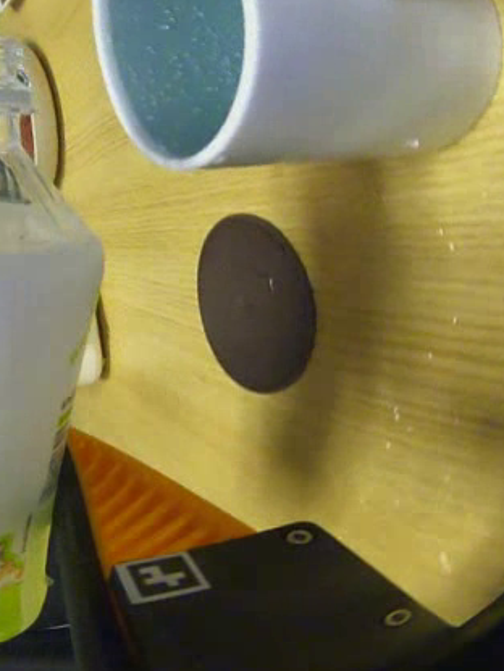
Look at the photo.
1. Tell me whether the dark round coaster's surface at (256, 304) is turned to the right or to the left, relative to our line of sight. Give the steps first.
Normal (right, down, forward): [-0.79, 0.22, -0.58]
Result: Left.
